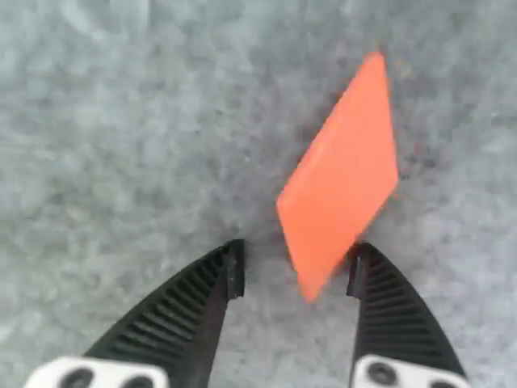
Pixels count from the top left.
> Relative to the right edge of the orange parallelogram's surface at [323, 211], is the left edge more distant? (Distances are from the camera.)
No
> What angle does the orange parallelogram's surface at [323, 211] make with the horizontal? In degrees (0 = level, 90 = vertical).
11 degrees
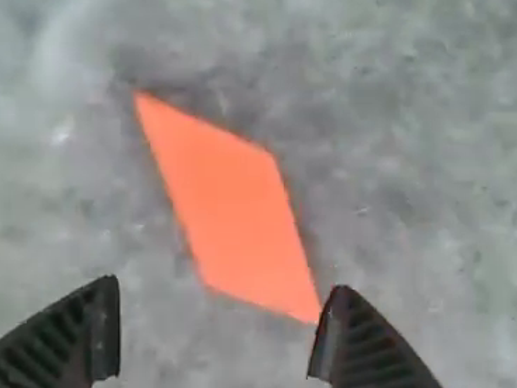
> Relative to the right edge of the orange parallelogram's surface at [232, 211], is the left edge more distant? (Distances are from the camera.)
No
